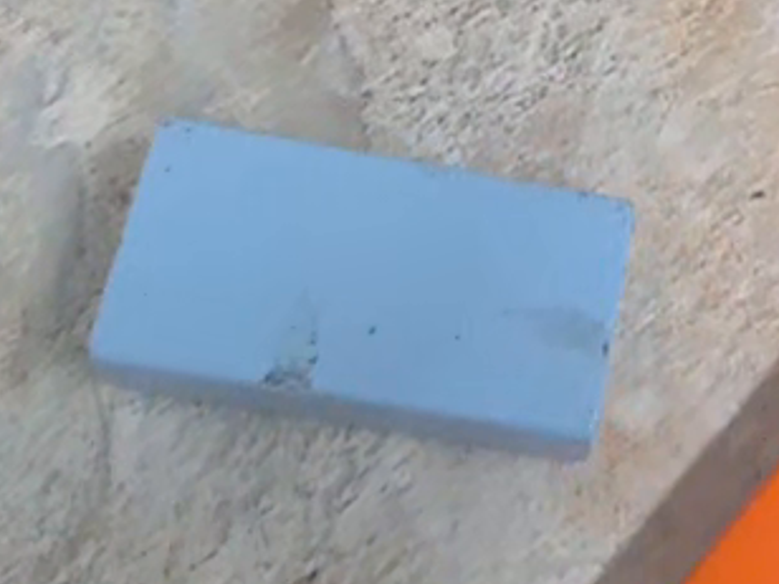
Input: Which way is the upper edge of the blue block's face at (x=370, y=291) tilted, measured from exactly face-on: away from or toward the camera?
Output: Away from the camera.
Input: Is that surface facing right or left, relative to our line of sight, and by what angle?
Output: 3 degrees left.
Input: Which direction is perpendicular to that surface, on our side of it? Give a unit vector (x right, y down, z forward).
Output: (-0.04, -0.23, -0.97)
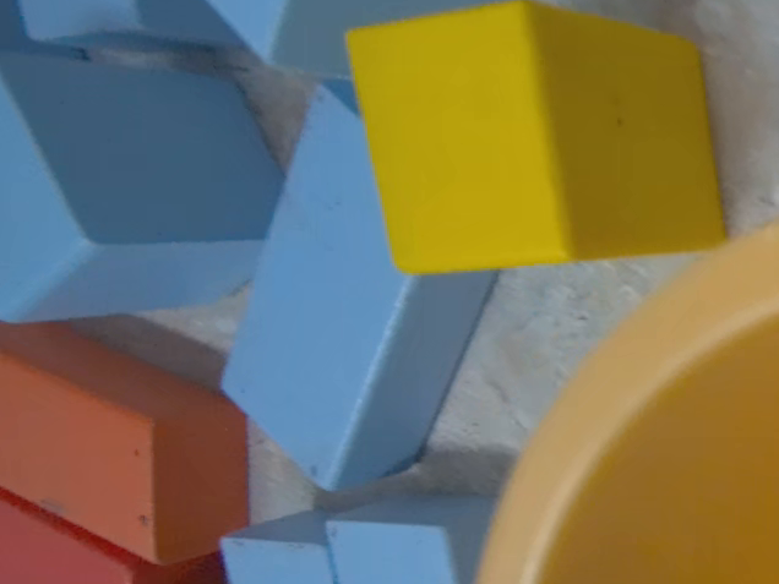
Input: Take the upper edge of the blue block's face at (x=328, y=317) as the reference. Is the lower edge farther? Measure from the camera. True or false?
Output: True.
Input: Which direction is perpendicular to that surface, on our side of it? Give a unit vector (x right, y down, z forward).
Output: (-0.83, 0.13, -0.54)
